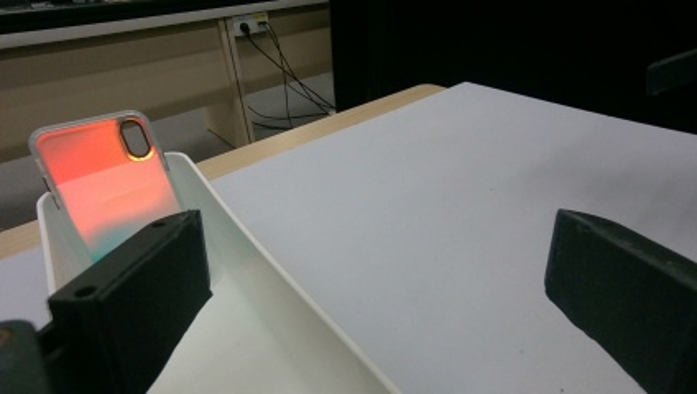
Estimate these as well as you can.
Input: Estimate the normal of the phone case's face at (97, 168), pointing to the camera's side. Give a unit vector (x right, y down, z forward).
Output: (0.64, 0.17, -0.75)
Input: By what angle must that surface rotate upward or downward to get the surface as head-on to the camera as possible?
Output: turn it up by 6 deg
